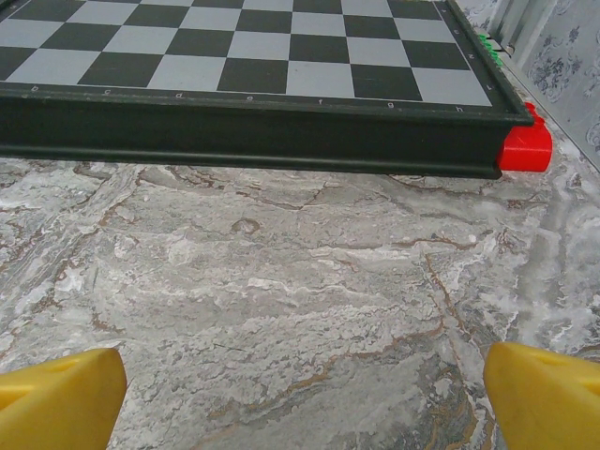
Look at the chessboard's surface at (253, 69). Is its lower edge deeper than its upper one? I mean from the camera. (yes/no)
No.
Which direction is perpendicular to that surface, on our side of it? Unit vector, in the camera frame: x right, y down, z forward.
[0.04, -0.63, -0.77]
